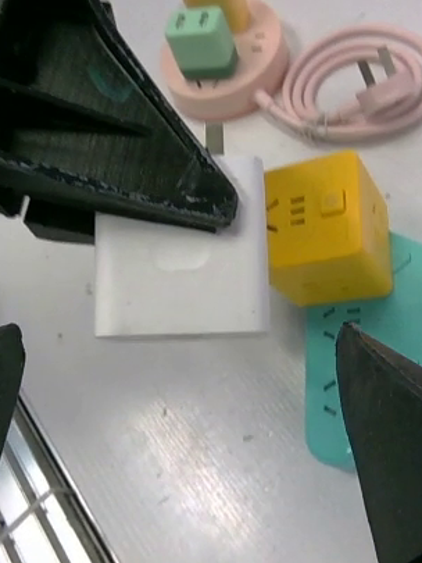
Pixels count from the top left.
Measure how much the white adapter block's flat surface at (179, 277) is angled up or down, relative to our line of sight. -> 9° up
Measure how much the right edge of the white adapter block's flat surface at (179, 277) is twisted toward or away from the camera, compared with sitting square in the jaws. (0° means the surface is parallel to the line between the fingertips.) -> 2° toward
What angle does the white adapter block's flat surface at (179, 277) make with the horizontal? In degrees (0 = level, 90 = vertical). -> 22°
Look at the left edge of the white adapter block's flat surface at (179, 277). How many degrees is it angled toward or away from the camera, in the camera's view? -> 4° away
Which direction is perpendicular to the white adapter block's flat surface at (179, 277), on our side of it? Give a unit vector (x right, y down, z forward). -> x=-0.02, y=-0.14, z=-0.99
